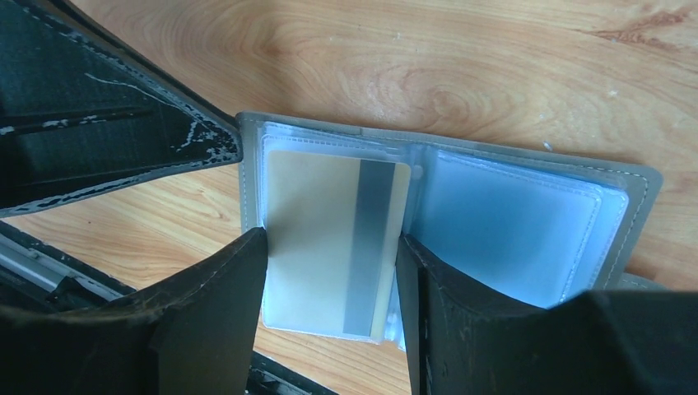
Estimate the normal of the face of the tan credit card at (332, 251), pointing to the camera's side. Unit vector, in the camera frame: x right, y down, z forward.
(-0.07, 0.38, -0.92)
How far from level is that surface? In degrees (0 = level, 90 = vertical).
17°.
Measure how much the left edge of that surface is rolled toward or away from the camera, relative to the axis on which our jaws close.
4° away.
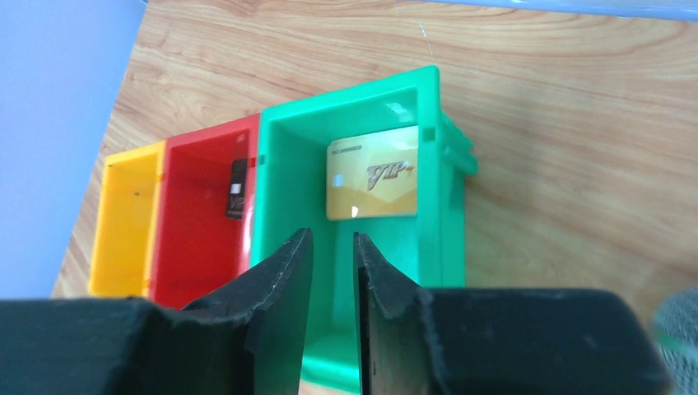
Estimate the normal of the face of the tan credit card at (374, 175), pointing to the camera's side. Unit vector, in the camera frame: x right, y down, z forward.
(-0.54, -0.09, -0.83)
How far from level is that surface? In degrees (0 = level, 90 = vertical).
3°.
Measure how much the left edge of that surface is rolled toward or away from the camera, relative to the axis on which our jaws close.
33° away.
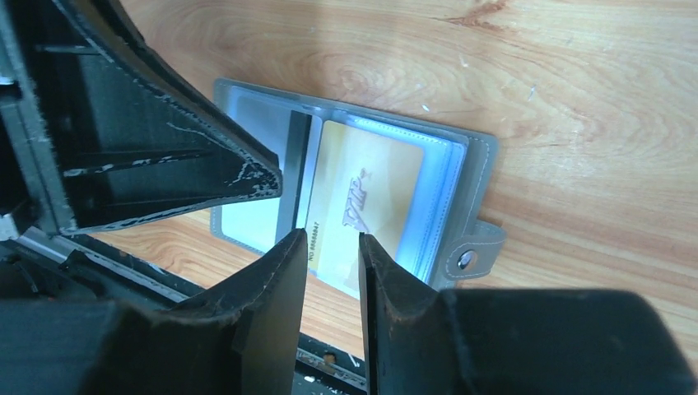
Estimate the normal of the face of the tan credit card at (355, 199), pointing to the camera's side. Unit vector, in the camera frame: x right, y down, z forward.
(-0.38, 0.25, -0.89)
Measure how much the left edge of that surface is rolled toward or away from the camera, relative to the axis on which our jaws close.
22° away.
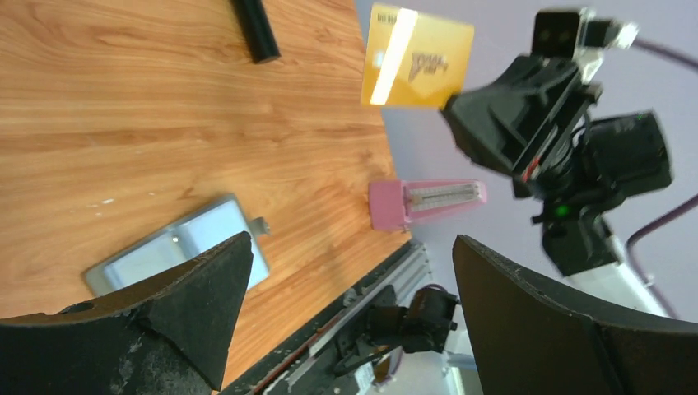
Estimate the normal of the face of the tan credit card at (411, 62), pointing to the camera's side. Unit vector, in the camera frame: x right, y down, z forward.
(0.54, 0.39, -0.75)
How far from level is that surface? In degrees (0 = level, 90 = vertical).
39°.
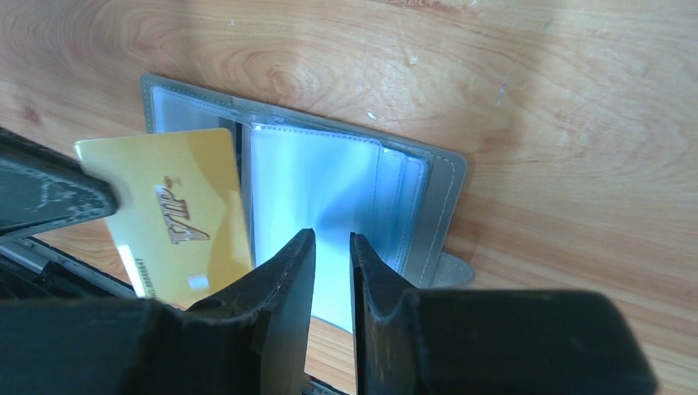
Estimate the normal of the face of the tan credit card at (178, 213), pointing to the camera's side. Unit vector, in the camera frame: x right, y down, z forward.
(0.25, 0.44, -0.86)
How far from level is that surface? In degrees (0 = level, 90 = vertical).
38°.
